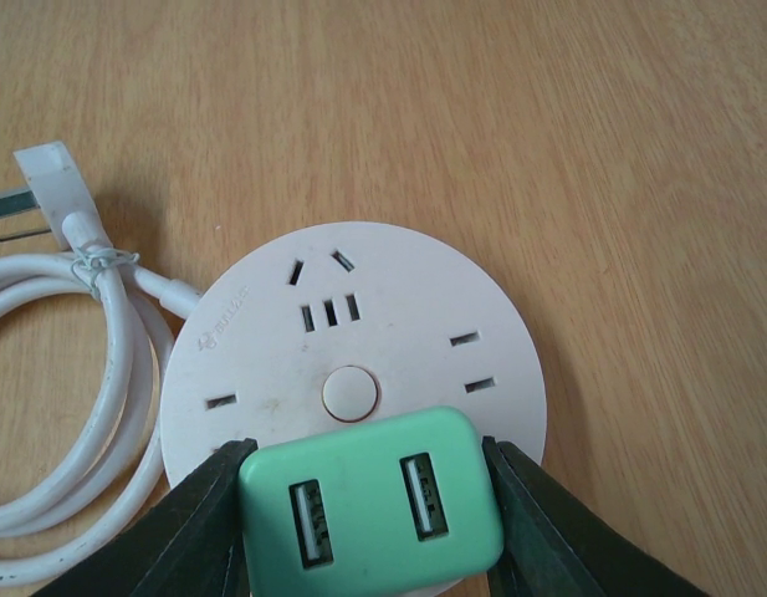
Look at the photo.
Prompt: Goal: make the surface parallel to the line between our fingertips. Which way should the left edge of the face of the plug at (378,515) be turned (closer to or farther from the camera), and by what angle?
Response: 0 degrees

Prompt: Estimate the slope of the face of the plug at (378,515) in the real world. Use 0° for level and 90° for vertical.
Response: 6 degrees

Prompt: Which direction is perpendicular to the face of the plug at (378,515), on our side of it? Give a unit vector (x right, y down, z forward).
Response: [0.02, -0.30, -0.95]

